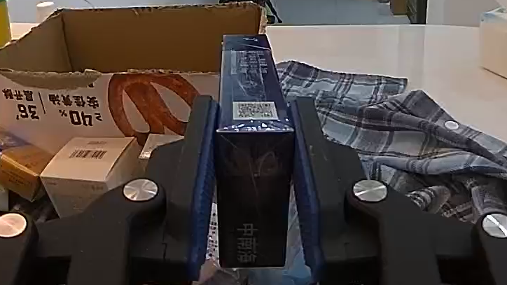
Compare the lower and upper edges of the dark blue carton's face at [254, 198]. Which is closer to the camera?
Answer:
The upper edge.
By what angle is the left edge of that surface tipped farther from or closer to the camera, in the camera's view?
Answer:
4 degrees closer to the camera.
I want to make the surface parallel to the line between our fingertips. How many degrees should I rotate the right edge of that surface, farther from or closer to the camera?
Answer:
Turn it 2 degrees closer to the camera.
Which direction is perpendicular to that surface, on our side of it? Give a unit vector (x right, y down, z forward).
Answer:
(0.05, 0.48, -0.88)
